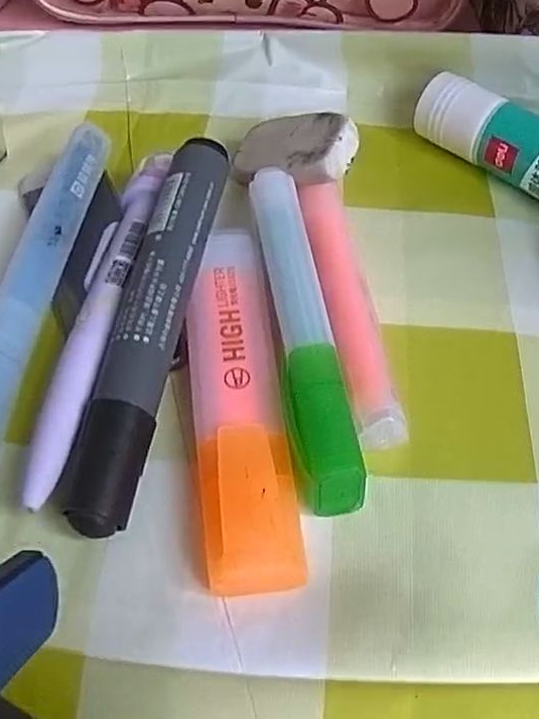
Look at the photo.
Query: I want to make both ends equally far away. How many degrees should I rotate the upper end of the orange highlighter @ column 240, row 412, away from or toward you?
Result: Turn it 37° toward me
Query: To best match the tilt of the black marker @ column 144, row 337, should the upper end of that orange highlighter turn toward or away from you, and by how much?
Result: Turn it 12° toward me
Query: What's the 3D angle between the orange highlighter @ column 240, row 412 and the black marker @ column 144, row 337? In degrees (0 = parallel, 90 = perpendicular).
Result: 19°
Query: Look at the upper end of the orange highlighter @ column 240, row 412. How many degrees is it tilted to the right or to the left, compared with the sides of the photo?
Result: 4° left
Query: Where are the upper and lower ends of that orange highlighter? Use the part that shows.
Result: column 228, row 229 and column 255, row 595
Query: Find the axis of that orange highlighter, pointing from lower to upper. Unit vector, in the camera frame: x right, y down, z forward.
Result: x=-0.08, y=-0.78, z=0.62
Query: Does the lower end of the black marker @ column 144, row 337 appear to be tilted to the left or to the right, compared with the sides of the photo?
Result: Left
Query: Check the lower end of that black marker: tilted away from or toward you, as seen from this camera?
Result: Toward
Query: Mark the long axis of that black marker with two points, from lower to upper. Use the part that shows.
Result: column 86, row 536 and column 210, row 140
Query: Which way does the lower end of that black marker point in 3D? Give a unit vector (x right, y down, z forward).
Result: x=-0.19, y=0.87, z=-0.46
